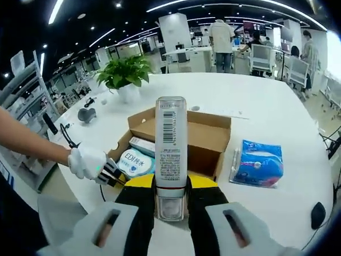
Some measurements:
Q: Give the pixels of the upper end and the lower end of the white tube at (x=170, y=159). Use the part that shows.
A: (x=171, y=96) and (x=169, y=222)
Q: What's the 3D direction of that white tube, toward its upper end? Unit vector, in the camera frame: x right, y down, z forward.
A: x=0.01, y=-1.00, z=0.04
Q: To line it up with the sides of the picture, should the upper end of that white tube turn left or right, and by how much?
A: Turn it left by 1 deg.
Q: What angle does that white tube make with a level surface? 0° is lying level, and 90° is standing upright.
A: 45 deg.
